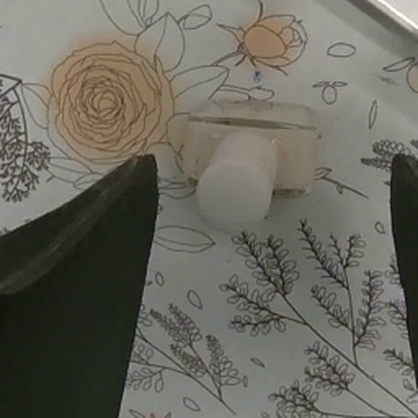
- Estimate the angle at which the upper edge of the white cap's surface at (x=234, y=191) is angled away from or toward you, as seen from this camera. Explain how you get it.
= Normal (right, down, forward): (-0.17, 0.31, -0.93)
Result: Toward by 17 deg.
